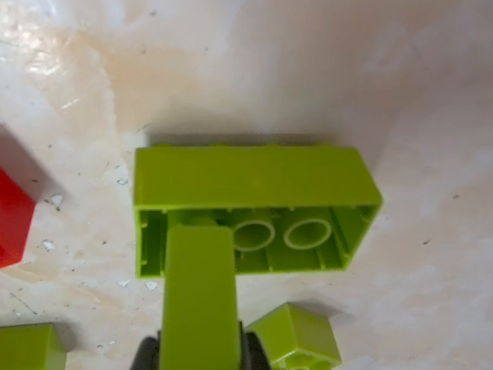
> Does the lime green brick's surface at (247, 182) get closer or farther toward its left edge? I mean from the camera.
closer
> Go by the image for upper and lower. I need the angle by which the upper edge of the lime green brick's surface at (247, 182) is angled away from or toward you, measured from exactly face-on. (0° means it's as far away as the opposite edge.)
41 degrees away
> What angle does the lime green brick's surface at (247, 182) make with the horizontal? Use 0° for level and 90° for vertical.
89 degrees
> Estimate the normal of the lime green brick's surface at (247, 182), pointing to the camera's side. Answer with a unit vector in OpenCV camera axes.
x=0.15, y=-0.65, z=-0.74
